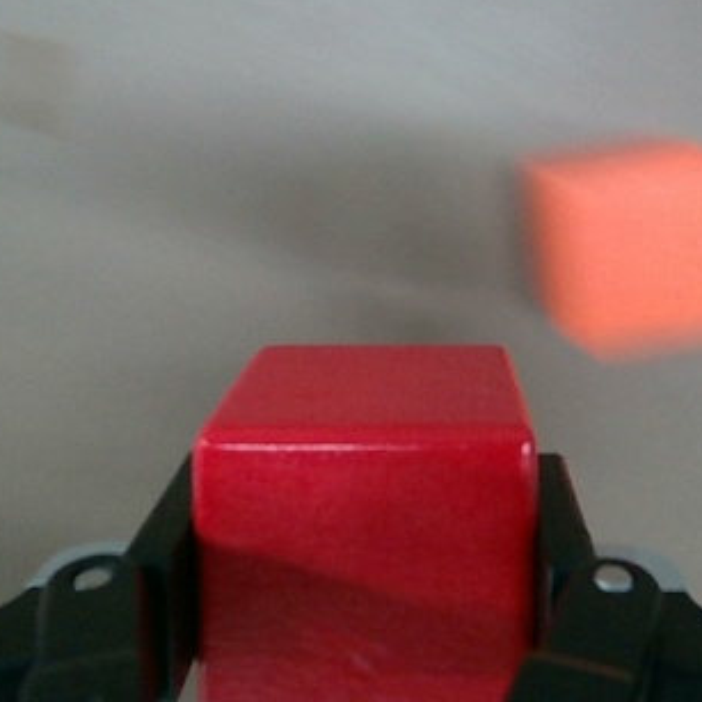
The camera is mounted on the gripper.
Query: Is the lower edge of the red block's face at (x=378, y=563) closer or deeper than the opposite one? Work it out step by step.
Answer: Normal (right, down, forward): [-0.08, 0.28, -0.96]
Result: Deeper
